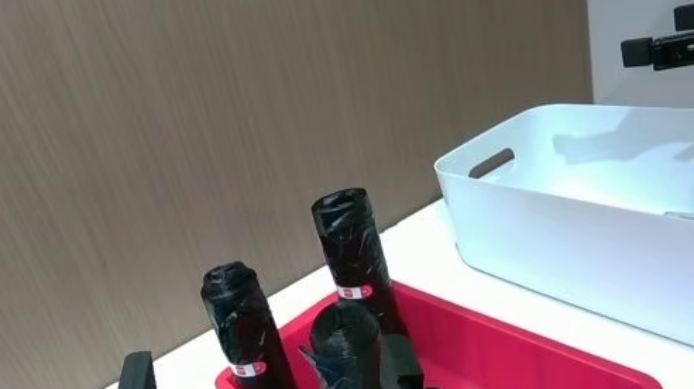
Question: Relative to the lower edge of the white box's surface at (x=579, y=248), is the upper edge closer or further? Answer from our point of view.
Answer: Closer

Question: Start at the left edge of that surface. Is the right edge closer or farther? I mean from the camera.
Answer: Closer

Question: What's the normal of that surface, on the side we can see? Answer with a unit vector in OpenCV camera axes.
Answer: [-0.74, 0.47, -0.47]

